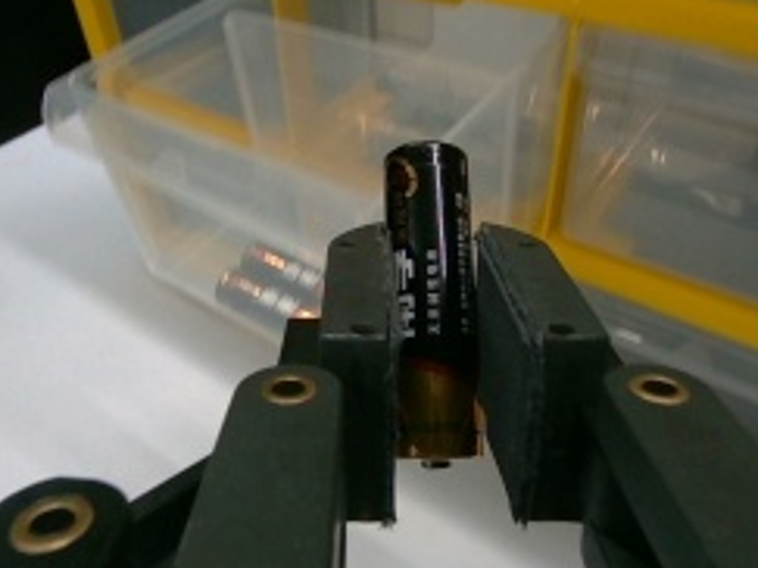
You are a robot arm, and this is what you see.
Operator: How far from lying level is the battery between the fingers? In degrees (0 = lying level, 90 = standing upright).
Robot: 36 degrees
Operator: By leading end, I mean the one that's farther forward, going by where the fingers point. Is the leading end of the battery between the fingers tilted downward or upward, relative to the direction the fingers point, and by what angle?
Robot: upward by 58 degrees
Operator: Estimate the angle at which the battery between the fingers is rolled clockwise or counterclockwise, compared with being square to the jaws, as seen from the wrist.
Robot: counterclockwise by 2 degrees
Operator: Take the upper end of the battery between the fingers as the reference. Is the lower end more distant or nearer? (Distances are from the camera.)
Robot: nearer
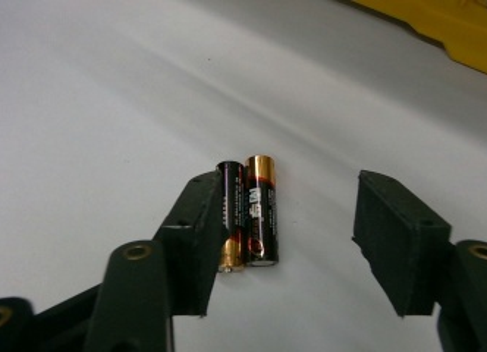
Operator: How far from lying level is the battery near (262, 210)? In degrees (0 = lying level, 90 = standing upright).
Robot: 2 degrees
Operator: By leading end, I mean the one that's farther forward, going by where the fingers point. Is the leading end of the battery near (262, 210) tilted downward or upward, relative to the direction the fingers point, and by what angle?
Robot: upward by 47 degrees
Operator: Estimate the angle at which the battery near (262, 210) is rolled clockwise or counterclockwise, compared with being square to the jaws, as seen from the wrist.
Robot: counterclockwise by 1 degree
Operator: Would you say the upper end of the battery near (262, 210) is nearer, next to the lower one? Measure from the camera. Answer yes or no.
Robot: no
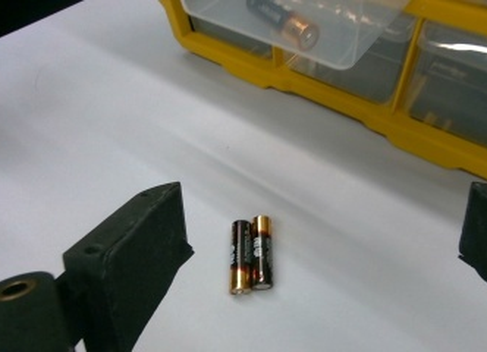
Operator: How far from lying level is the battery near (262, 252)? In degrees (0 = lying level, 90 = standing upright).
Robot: 1 degree
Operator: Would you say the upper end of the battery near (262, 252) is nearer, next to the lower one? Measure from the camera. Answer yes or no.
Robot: no
